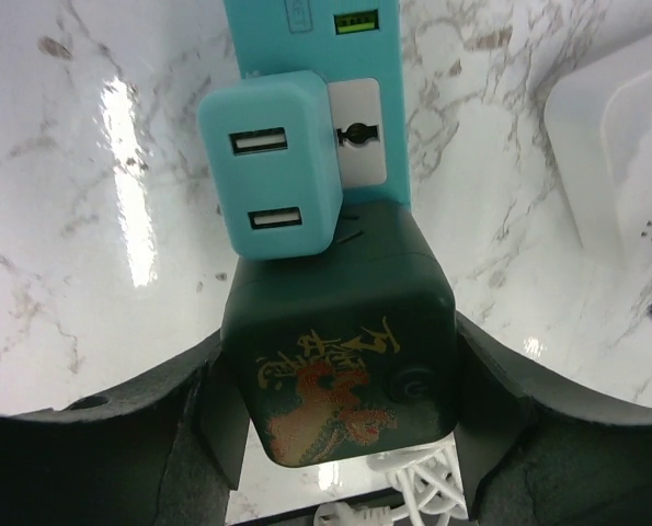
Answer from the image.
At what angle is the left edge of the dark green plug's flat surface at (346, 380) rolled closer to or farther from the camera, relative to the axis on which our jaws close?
6° closer.

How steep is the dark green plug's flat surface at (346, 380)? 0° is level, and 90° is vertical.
11°.

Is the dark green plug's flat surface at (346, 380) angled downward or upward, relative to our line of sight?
Down.

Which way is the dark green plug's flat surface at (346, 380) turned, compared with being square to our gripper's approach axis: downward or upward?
Up.

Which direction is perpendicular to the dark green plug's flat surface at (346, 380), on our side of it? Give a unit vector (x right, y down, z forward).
(0.05, 0.41, -0.91)

